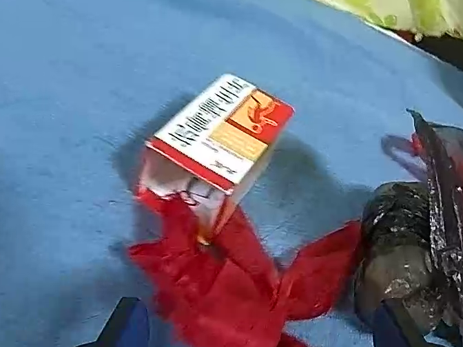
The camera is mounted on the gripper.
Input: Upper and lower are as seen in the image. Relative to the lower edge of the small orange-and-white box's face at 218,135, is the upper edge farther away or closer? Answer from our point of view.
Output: Farther away.
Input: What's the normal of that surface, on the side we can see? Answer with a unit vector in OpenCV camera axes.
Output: [0.27, -0.60, -0.75]
